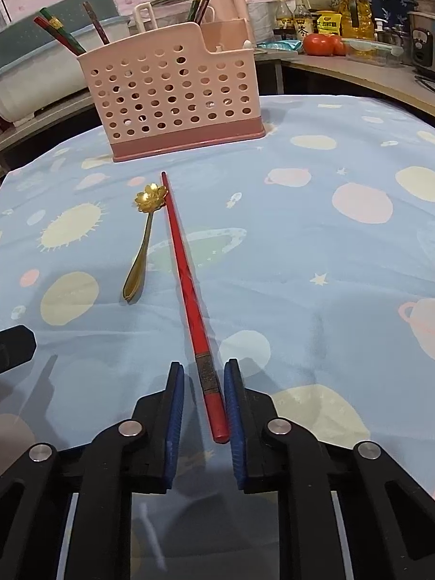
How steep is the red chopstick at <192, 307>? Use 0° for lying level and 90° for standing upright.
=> 1°.
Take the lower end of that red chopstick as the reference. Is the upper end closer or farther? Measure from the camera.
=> Farther.
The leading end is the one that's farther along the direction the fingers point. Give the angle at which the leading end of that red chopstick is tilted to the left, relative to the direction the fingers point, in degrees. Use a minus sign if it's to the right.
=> 13
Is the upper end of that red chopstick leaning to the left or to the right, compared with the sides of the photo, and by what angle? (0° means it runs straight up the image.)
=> 13° to the left.
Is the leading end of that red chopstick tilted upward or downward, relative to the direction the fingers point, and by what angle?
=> 33° upward.
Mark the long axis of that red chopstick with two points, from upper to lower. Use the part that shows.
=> <163, 171> and <223, 443>
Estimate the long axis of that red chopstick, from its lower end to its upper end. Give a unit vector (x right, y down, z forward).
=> [-0.22, -0.71, 0.67]
